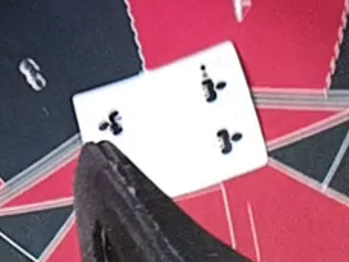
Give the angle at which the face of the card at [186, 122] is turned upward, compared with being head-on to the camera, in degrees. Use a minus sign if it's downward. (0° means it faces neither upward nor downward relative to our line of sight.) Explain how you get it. Normal (right, down, forward): (-0.07, -0.03, -1.00)
Result: 2
